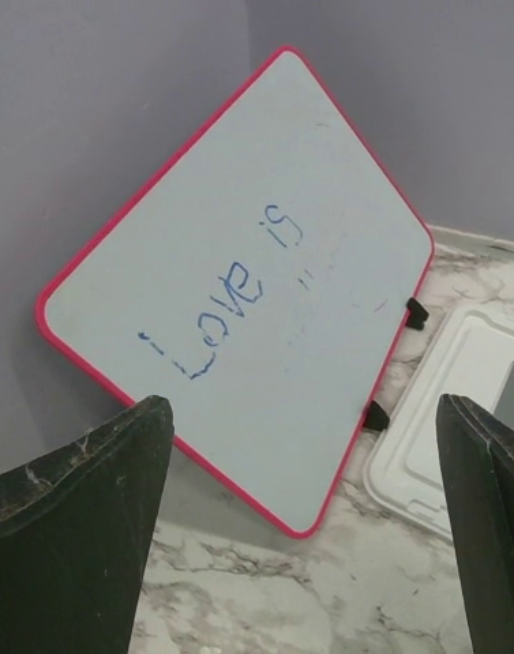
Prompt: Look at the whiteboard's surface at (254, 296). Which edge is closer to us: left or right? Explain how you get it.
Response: Normal (right, down, forward): (0.62, -0.18, -0.76)
Result: Left.

